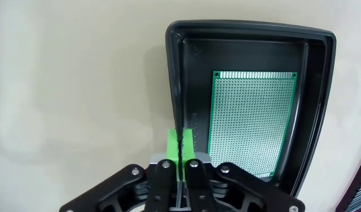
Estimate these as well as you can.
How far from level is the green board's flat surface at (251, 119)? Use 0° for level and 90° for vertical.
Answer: 1 degree
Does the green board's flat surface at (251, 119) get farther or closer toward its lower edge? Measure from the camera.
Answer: farther
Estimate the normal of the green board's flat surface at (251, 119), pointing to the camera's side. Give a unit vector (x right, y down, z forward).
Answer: (0.03, 0.39, -0.92)
